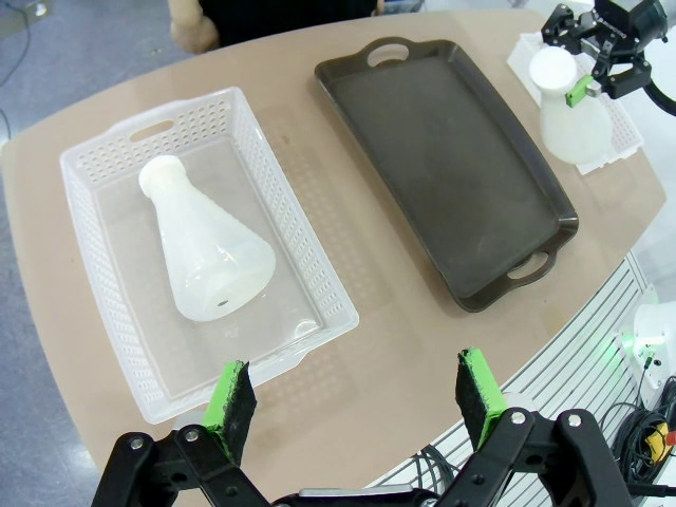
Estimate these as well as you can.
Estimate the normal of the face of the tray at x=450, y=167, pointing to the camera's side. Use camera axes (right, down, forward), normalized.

[0.23, -0.28, -0.93]

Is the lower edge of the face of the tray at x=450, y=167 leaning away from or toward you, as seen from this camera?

toward

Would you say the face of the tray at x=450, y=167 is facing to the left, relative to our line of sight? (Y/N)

N

